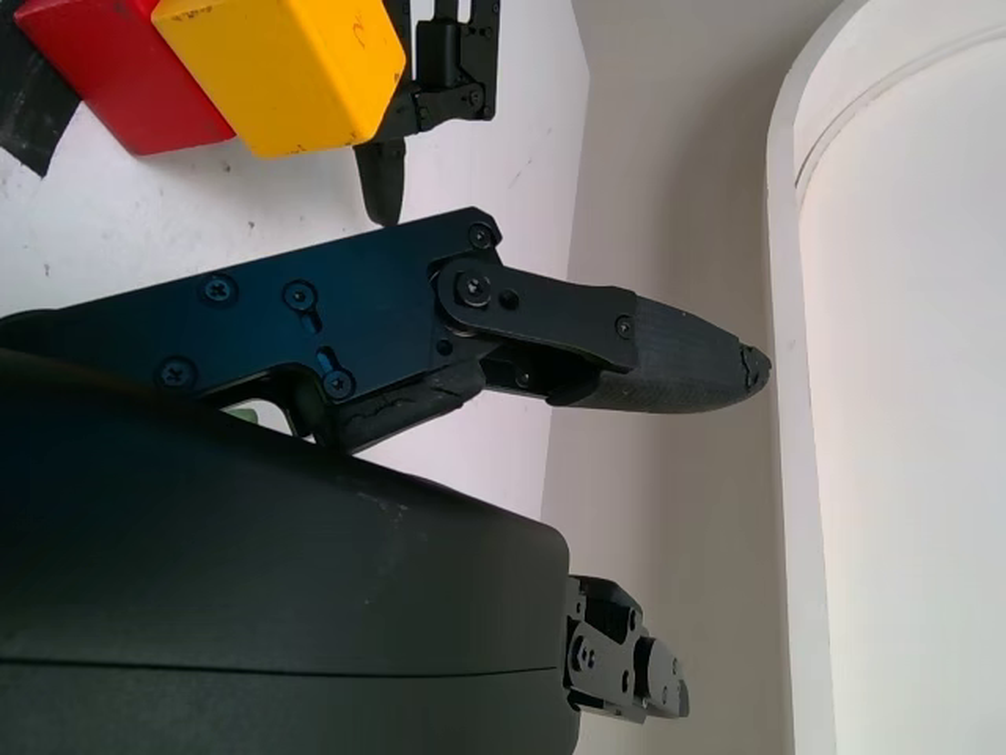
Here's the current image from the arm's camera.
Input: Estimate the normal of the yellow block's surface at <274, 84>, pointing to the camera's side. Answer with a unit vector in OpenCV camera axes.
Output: [-0.19, 0.82, -0.54]
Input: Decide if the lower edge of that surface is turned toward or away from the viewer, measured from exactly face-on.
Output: Away from the viewer
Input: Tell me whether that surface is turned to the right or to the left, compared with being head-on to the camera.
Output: To the left
